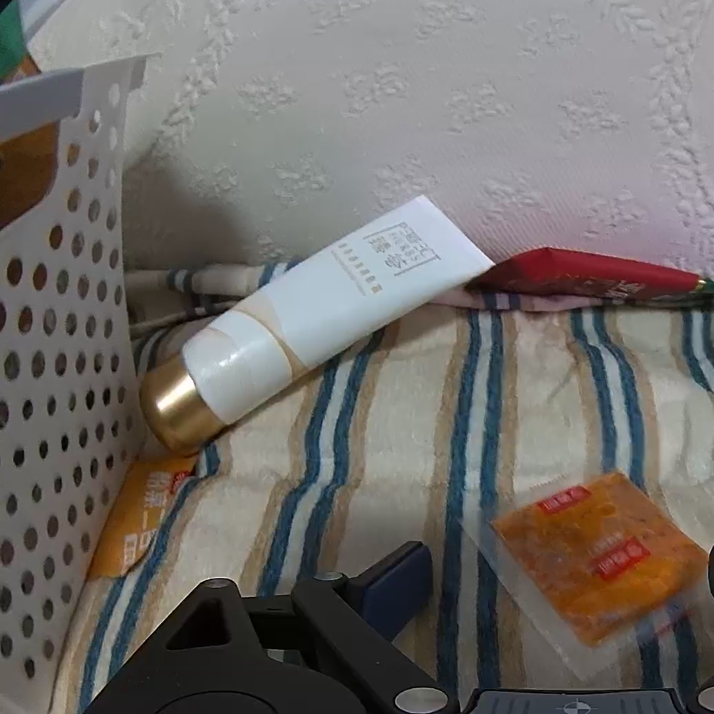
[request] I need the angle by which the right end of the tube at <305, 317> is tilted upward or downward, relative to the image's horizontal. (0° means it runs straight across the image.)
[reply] Up by 34°
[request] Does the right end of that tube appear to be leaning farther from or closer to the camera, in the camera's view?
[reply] Farther
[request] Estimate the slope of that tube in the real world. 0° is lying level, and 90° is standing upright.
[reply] 15°
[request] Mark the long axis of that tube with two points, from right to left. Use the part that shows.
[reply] <472, 221> and <153, 432>
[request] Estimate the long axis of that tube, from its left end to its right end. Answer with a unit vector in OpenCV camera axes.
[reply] (0.82, -0.54, 0.19)
